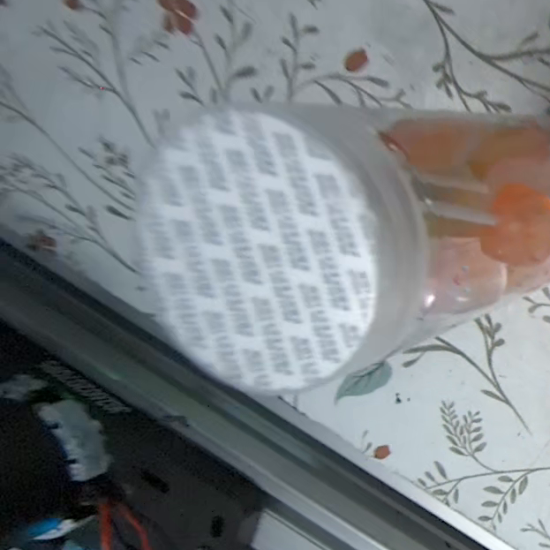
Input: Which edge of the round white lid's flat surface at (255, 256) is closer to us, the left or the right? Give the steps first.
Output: Normal (right, down, forward): (-0.75, 0.21, -0.62)
Result: the right edge
